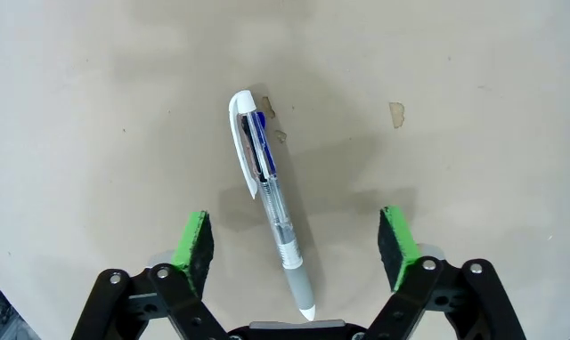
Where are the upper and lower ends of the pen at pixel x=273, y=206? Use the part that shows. x=236, y=92 and x=312, y=319
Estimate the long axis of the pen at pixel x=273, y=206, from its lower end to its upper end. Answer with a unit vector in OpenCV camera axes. [-0.26, -0.89, -0.38]
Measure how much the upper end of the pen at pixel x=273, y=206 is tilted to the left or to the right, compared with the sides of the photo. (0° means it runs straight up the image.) 18° left.
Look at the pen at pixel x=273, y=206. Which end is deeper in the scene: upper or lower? Lower.
